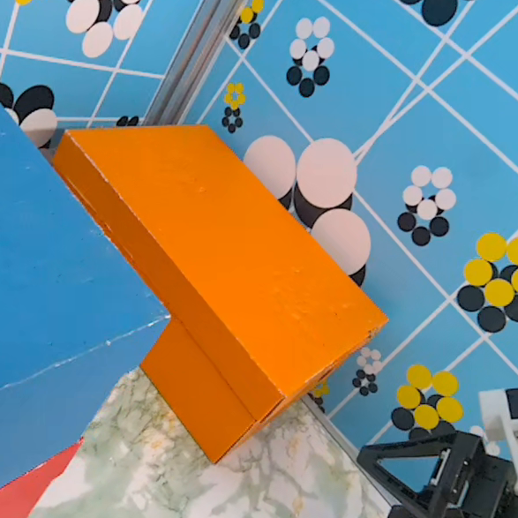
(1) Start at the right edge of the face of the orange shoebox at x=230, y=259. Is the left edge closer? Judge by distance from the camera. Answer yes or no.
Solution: yes
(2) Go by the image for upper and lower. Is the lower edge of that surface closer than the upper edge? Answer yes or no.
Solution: yes
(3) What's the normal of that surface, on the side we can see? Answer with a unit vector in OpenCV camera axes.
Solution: x=0.56, y=-0.68, z=-0.47
